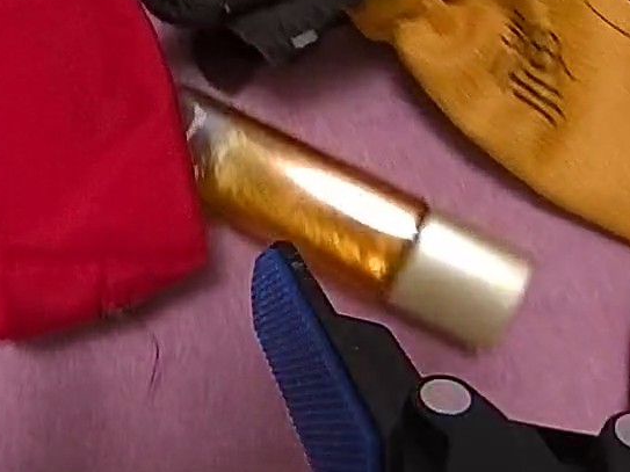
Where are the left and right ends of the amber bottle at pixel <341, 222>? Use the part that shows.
<166, 123> and <512, 320>
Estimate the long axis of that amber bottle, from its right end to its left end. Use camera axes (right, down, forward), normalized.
x=-0.87, y=-0.50, z=0.02
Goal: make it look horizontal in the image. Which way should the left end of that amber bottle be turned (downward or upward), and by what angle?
turn it down by 30°
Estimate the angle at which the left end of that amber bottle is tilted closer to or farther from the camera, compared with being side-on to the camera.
0°
